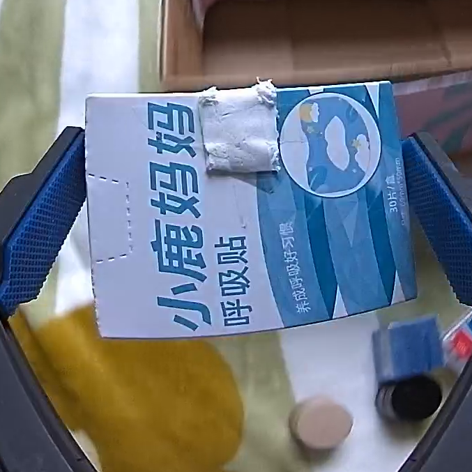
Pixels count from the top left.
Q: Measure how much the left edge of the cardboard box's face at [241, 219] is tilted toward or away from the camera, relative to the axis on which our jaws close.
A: 6 degrees toward the camera
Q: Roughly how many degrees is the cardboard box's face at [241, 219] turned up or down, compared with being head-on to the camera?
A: 1 degree down
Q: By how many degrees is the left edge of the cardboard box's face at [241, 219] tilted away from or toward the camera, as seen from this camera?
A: 6 degrees toward the camera
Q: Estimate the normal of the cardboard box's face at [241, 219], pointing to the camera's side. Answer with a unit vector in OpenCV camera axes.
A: (0.10, 0.06, -0.99)
